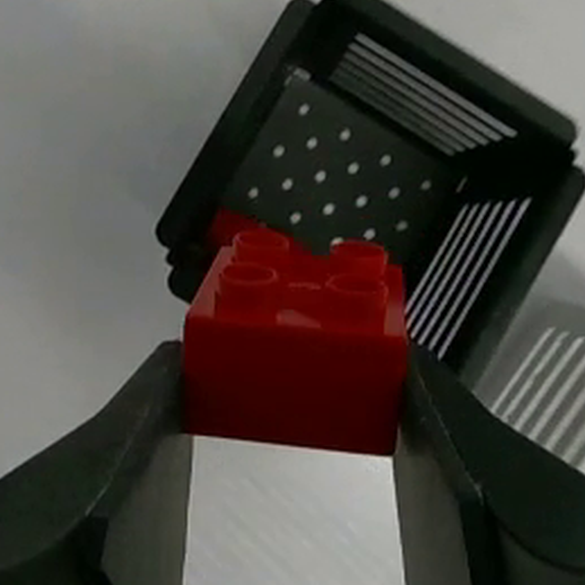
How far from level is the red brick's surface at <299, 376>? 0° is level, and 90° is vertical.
22 deg
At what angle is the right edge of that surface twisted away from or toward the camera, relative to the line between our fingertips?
5 deg toward the camera
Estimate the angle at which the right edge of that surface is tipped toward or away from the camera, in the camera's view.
6 deg toward the camera
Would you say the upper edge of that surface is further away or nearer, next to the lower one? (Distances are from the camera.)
nearer
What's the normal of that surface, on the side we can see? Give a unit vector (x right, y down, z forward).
[-0.10, 0.41, -0.91]
